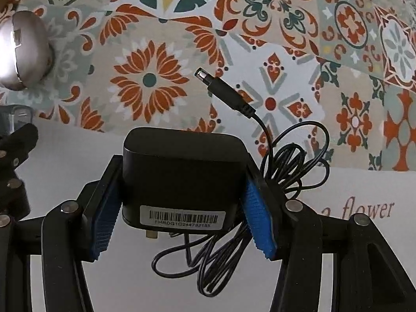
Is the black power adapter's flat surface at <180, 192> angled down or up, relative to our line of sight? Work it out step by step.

Normal (right, down, forward): x=0.11, y=0.42, z=-0.90
Result: down

